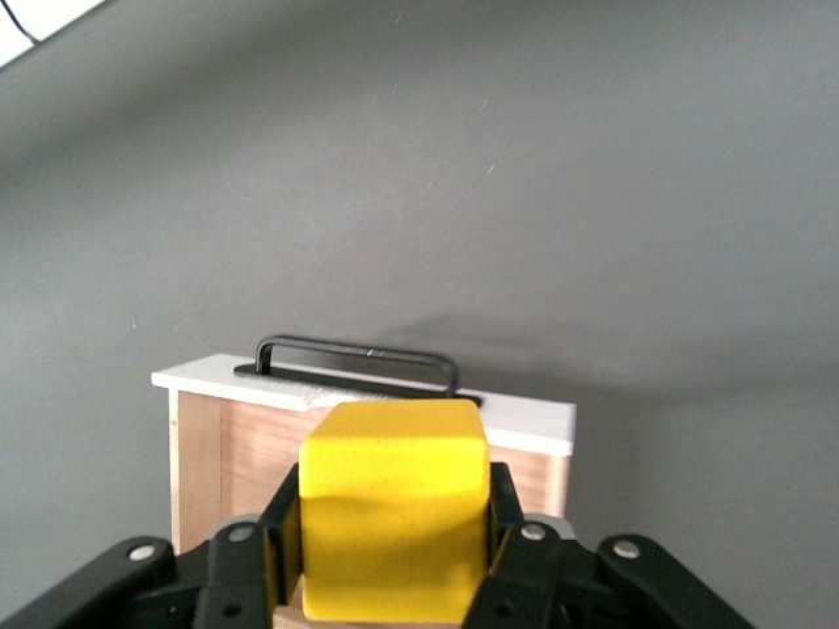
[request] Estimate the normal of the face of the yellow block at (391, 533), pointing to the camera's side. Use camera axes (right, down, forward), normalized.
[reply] x=-0.01, y=0.03, z=-1.00
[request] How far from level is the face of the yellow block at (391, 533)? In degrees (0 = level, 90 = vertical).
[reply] 19°
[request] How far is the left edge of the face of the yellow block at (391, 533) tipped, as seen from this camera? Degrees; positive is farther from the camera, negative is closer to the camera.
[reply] 4
